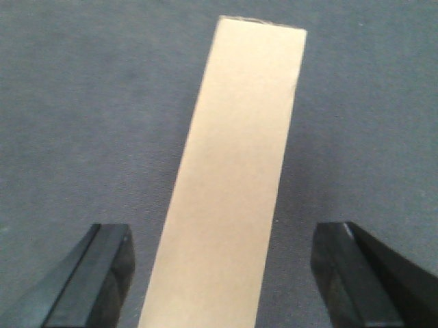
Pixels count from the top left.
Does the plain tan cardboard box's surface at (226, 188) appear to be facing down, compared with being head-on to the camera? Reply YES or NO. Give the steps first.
Normal (right, down, forward): x=-0.01, y=-0.27, z=-0.96
Result: NO
